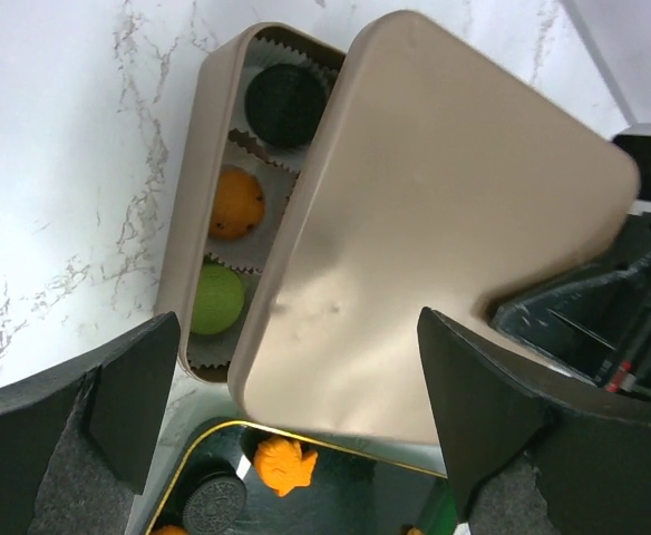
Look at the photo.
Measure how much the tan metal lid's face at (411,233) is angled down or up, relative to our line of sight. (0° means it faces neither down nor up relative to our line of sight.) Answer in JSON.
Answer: {"direction": "down", "degrees": 13}
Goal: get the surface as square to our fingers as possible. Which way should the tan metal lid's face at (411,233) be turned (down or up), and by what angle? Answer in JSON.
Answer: {"turn": "down", "degrees": 34}
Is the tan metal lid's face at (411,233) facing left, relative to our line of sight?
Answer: nope
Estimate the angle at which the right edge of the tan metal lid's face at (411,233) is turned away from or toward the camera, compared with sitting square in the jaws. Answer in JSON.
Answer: {"direction": "away", "degrees": 21}
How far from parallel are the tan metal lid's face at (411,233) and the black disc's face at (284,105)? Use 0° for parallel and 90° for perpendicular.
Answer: 12°
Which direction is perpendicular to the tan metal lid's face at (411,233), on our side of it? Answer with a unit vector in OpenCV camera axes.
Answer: [0.40, 0.25, -0.88]
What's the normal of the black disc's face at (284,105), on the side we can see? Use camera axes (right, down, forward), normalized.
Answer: [0.22, 0.33, -0.92]
